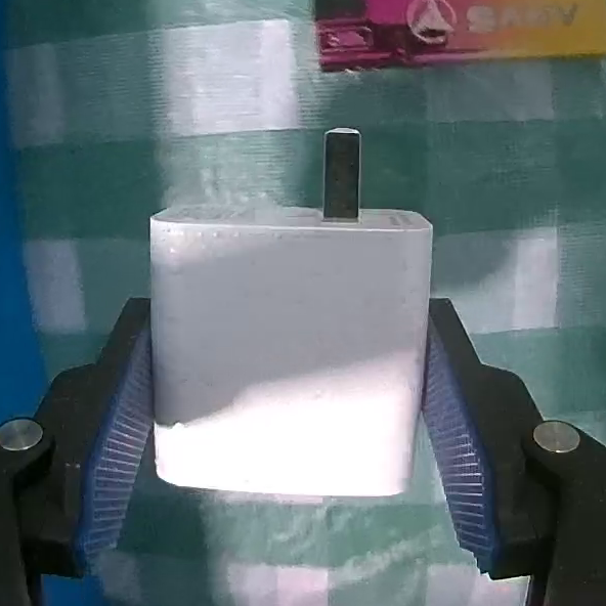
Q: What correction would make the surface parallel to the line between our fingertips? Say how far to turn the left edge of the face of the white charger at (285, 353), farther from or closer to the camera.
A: Turn it 4 deg closer to the camera.
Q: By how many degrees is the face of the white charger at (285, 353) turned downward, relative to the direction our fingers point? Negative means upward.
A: -12
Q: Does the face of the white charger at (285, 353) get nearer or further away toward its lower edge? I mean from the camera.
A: Further away.
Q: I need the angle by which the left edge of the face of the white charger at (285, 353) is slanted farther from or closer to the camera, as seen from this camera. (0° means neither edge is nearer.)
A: 4 deg farther.
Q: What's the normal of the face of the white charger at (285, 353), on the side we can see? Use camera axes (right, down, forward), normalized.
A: [-0.04, 0.27, -0.96]
